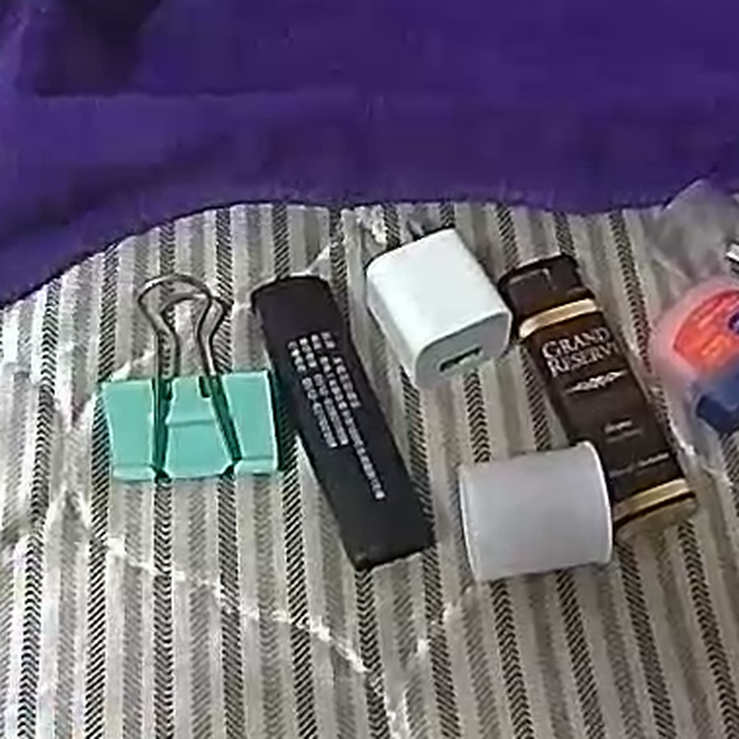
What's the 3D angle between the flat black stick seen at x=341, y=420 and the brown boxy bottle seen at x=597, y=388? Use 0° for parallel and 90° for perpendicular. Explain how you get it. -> Ends: upper x=284, y=275; lower x=400, y=564
Axis, lower to upper (right, down, forward): x=-0.35, y=-0.84, z=0.42
Other ends: upper x=522, y=262; lower x=671, y=513
Other axis, lower to upper: x=-0.39, y=-0.81, z=0.43
Result: 3 deg
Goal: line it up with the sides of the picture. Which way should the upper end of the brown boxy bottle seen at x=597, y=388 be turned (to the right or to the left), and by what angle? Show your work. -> Ends: upper x=522, y=262; lower x=671, y=513
Result: Turn it 31 deg to the right
